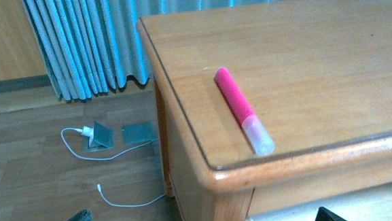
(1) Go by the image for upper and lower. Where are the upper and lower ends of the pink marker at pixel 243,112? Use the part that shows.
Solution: 217,69 and 268,154
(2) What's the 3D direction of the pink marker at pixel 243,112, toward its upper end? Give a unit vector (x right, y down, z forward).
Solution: (-0.22, -0.55, 0.80)
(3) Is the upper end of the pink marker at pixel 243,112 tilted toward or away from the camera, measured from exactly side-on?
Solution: Away
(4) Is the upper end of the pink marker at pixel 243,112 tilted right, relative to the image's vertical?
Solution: No
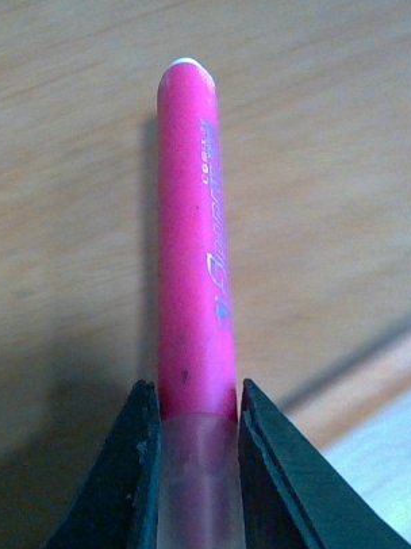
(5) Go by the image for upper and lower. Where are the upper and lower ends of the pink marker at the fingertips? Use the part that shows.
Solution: 183,58 and 202,420
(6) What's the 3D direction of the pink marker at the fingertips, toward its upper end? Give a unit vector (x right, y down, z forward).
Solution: (-0.05, -0.85, 0.53)
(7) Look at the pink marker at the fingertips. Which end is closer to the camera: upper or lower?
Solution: Lower
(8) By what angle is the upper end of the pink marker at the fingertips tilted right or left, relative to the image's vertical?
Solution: 3 degrees left
